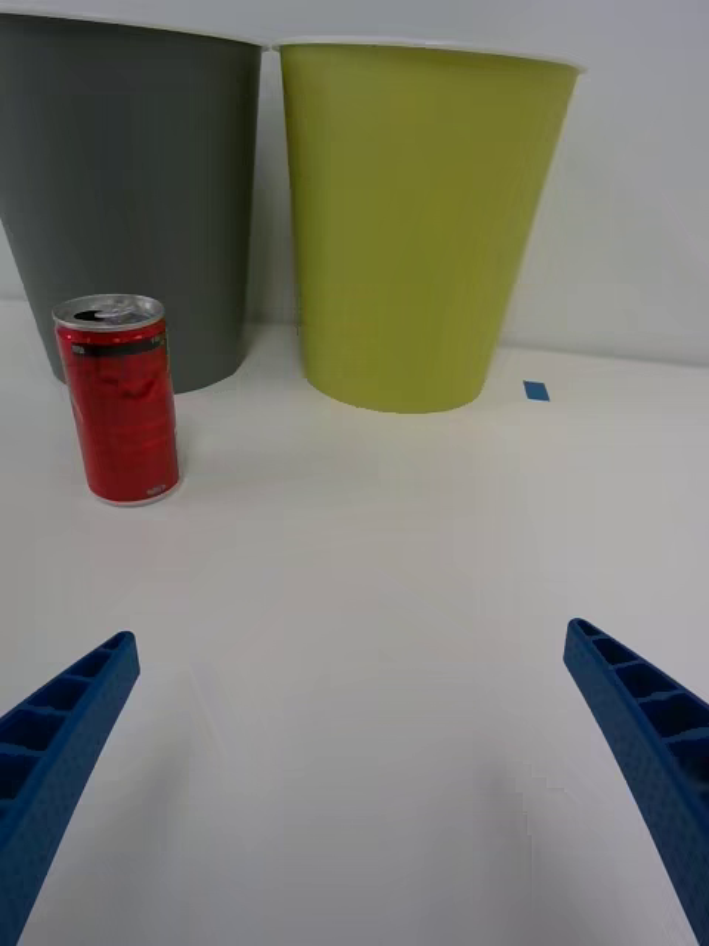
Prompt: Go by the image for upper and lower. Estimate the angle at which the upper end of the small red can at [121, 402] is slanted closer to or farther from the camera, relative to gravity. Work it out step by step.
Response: Ends: upper [108, 295]; lower [135, 504]
Axis, lower to upper (right, down, forward): x=0.10, y=-0.84, z=-0.54
Up: x=0.07, y=-0.84, z=-0.54
Result: 0°.

